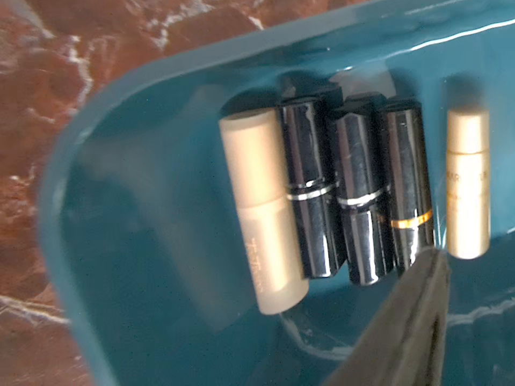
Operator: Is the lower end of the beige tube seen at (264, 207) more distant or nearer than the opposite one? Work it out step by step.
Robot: Ends: lower (282, 311); upper (248, 111)
Axis, upper to lower (right, down, forward): (0.22, 0.92, 0.33)
Result: more distant
